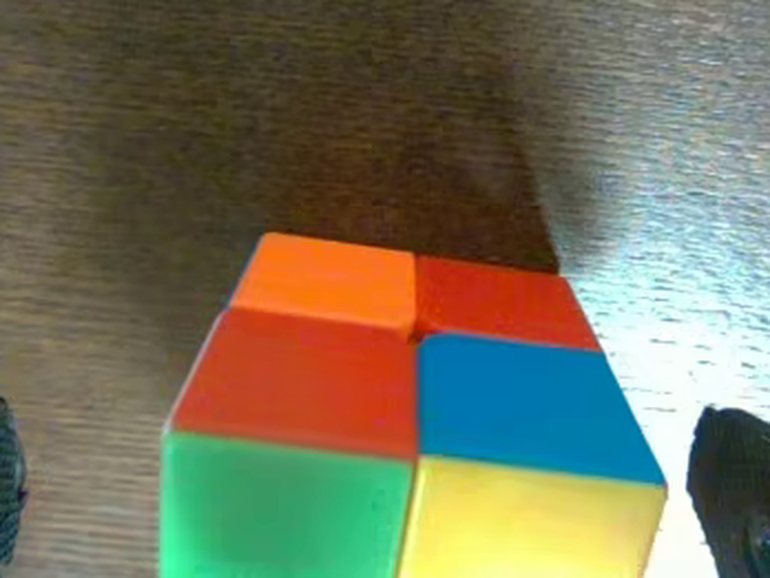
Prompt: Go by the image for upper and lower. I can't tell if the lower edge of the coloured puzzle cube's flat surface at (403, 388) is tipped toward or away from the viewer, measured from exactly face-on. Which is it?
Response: toward

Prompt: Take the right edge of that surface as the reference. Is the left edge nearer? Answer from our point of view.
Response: yes

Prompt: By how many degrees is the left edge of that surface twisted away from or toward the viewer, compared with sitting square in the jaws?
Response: 7° toward

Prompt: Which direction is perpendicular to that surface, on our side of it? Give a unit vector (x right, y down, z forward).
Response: [0.13, -0.88, -0.45]

